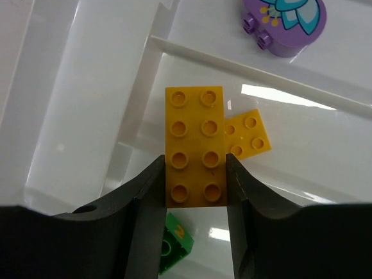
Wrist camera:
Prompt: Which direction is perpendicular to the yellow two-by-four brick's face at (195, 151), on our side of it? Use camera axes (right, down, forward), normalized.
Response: (-0.06, -0.12, -0.99)

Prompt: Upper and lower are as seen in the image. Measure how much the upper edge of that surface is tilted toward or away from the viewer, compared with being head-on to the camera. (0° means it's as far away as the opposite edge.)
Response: Away by 4°

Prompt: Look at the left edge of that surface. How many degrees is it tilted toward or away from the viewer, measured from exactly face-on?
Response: Away by 1°

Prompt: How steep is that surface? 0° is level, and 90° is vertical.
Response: 16°

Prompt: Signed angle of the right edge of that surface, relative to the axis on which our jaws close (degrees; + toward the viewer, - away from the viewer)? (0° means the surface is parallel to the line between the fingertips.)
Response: -2

